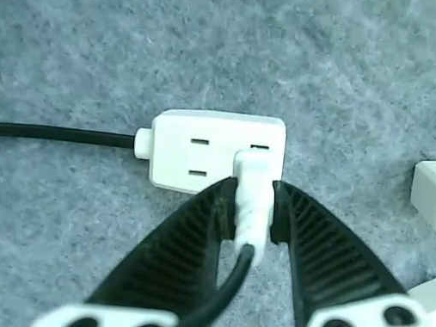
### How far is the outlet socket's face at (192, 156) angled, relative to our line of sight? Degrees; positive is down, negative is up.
11

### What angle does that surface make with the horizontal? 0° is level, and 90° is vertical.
5 degrees.

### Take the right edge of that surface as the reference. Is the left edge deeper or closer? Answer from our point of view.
Deeper.

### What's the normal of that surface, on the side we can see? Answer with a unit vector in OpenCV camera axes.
[-0.15, 0.21, -0.97]

